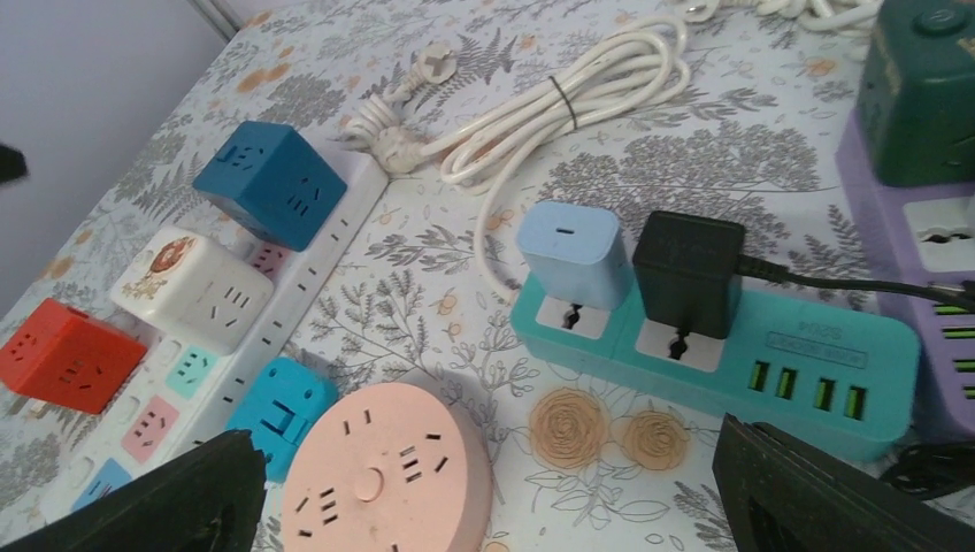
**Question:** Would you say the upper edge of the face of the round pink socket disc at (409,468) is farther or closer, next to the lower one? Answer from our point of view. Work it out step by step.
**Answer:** Normal (right, down, forward): [-0.36, -0.51, -0.78]
Result: Farther.

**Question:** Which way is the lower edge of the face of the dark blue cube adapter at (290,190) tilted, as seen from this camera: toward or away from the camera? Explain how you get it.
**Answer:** Normal (right, down, forward): [0.80, 0.24, -0.55]
Result: Away from the camera.

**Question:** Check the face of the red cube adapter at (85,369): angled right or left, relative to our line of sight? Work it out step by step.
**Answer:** Normal (right, down, forward): [0.82, 0.20, -0.54]
Result: Right.

